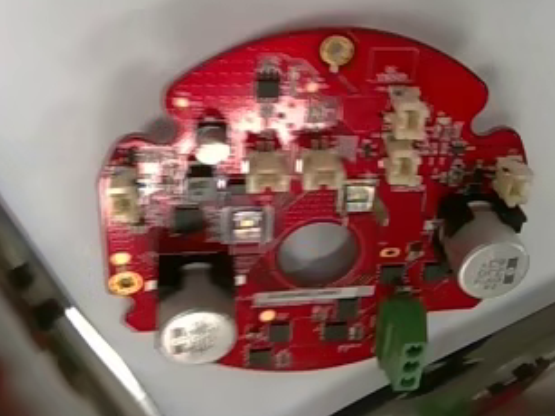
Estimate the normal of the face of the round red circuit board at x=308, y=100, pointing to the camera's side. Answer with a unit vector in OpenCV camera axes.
[0.12, 0.59, -0.80]
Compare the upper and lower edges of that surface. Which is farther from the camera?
lower
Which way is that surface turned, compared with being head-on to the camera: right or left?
right
